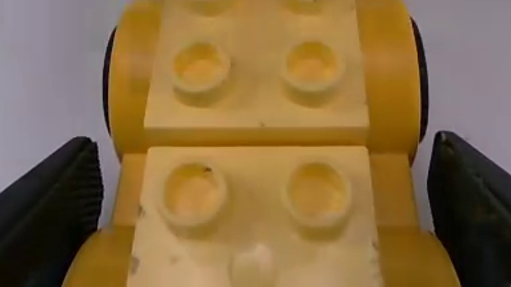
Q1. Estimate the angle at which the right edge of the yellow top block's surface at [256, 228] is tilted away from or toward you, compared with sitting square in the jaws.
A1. 2° toward me.

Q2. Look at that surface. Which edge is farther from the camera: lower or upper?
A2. The upper edge.

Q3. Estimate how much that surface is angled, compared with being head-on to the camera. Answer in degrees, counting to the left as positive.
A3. 3

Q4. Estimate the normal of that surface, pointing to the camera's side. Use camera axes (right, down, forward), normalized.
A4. [-0.05, -0.34, -0.94]

